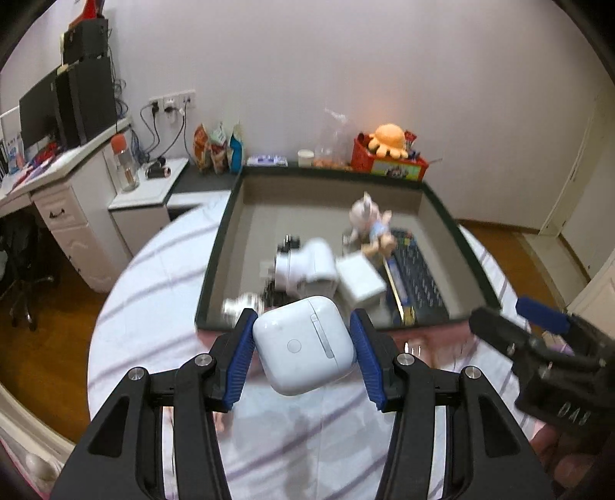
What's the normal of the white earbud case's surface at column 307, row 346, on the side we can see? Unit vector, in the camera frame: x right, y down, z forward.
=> (0.09, -0.51, -0.86)
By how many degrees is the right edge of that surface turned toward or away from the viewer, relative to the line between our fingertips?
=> Away from the viewer by 3 deg
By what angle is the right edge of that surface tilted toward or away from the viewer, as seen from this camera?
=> Away from the viewer by 6 deg
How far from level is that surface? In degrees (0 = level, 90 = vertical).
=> 13 deg
